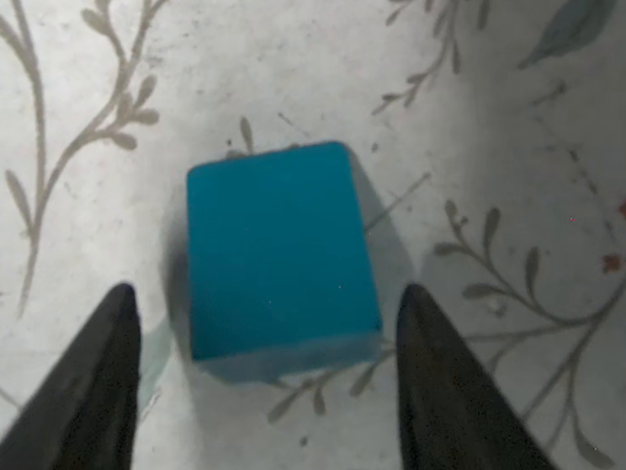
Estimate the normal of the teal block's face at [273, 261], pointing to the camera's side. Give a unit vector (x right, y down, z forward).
[-0.07, -0.26, -0.96]
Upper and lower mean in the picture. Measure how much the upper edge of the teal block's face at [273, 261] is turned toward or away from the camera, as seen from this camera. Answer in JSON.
{"direction": "away", "degrees": 13}
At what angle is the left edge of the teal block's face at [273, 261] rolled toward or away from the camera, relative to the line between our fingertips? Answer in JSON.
{"direction": "away", "degrees": 8}
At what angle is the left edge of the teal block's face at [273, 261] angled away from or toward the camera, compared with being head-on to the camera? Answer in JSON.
{"direction": "away", "degrees": 7}
